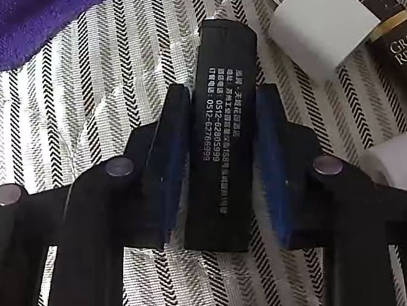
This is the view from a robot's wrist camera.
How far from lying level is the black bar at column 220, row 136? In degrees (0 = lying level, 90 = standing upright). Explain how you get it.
Ends: upper column 225, row 19; lower column 216, row 252
Axis, lower to upper (right, down, forward): x=0.05, y=-0.99, z=0.11
Up: x=-0.04, y=-0.12, z=-0.99
Result: 1°.

